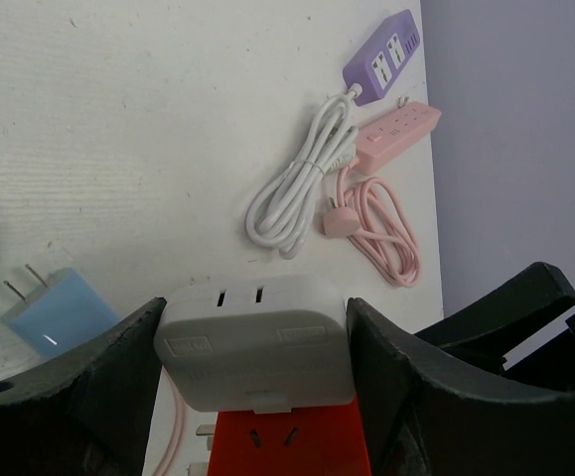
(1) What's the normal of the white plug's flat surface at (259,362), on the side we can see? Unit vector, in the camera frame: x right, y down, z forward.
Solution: x=0.00, y=0.56, z=-0.83
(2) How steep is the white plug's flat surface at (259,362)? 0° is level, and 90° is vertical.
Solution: 56°
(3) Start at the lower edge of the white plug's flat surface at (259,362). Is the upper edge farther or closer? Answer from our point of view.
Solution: Closer
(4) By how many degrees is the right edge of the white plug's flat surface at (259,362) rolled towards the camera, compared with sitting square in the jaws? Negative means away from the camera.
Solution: 1
